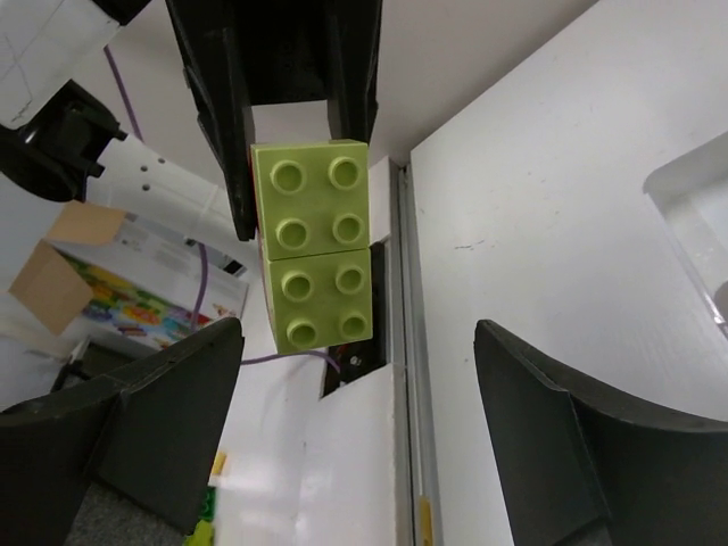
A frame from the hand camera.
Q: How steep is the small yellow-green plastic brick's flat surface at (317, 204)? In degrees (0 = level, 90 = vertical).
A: 78 degrees
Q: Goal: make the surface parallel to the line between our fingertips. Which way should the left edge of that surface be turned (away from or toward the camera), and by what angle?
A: turn it 14 degrees away from the camera
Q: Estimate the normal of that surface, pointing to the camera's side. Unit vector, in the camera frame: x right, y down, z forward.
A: (0.22, 0.25, -0.94)
